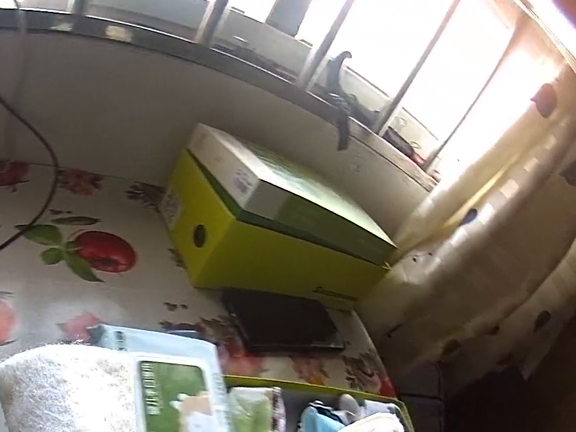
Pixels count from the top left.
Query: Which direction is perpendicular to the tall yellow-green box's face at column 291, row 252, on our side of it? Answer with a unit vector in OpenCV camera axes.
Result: [0.44, 0.60, -0.67]
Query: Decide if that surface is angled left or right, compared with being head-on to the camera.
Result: Right
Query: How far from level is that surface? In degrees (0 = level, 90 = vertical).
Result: 89°
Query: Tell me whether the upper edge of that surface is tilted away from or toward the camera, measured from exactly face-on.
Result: Toward
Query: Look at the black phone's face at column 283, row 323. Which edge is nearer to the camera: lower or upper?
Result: Lower
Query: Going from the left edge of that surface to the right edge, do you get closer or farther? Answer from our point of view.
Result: Farther
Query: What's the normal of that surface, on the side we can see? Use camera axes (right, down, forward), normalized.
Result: [0.53, -0.75, -0.38]
